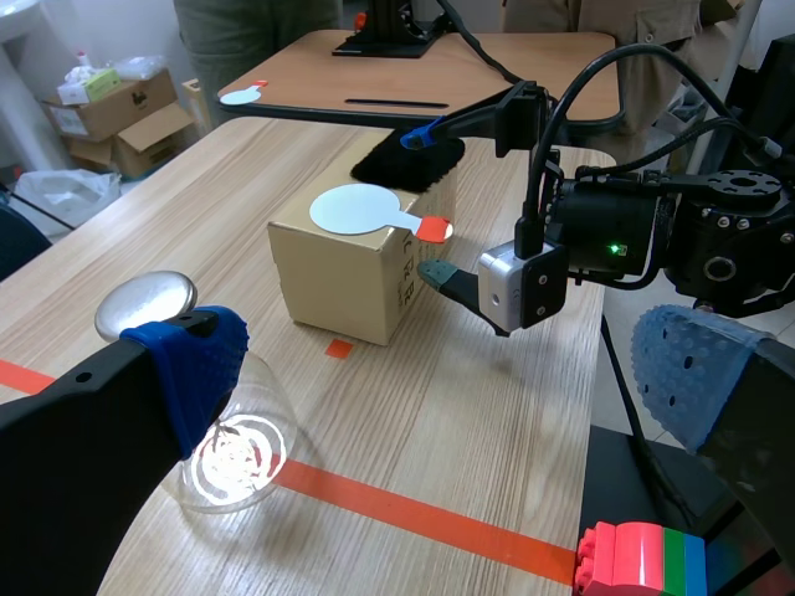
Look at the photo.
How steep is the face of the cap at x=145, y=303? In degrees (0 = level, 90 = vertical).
1°.

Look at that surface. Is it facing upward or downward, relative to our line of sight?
Up.

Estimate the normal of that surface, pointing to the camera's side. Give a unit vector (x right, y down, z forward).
[-0.07, -0.71, -0.70]

